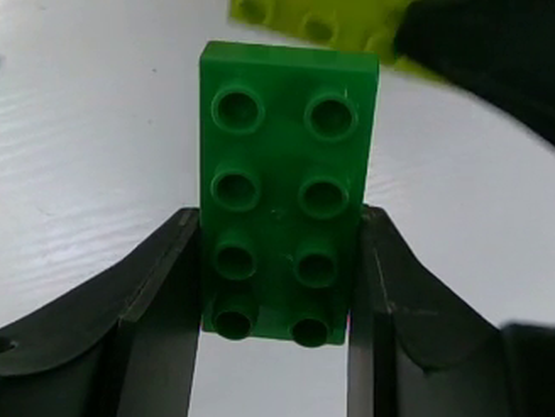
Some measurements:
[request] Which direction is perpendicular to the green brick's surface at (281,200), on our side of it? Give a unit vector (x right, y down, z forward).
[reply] (-0.10, 0.52, -0.85)
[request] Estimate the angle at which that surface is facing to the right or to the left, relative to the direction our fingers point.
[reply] 5 deg left.
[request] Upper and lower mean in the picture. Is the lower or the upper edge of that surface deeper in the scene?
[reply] Lower.
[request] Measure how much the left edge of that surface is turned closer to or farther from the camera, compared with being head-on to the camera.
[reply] 7 deg farther.
